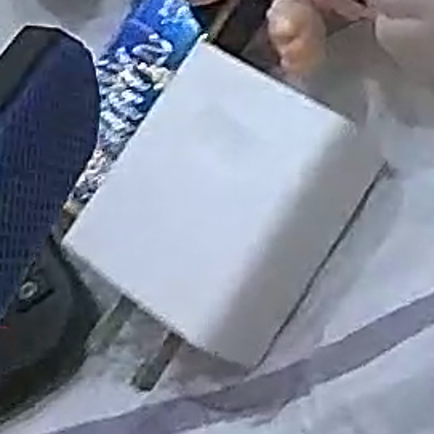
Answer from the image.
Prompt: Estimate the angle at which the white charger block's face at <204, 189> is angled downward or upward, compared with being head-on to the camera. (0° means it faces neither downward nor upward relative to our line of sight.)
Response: 18 degrees up.

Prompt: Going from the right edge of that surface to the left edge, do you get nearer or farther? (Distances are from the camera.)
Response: Farther.

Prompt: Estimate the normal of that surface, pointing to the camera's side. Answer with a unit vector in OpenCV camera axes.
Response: x=-0.40, y=-0.26, z=-0.88

